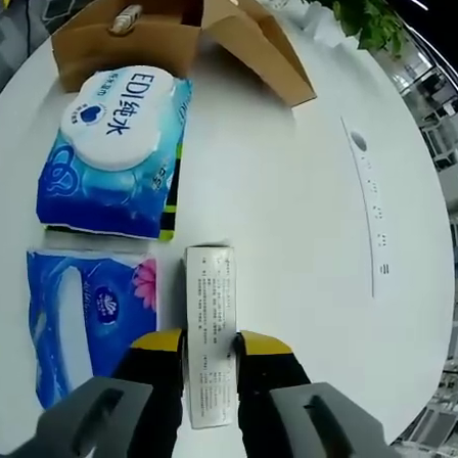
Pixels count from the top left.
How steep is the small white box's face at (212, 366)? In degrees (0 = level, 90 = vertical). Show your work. Normal (right, down, forward): x=0.14, y=-0.18, z=-0.97
Up: x=0.32, y=-0.22, z=-0.92
Result: 11°
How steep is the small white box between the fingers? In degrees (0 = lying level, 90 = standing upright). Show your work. Ends: upper (213, 246); lower (208, 428)
Axis, lower to upper (right, down, forward): x=0.01, y=-0.98, z=0.21
Up: x=0.32, y=-0.22, z=-0.92
Result: 2°
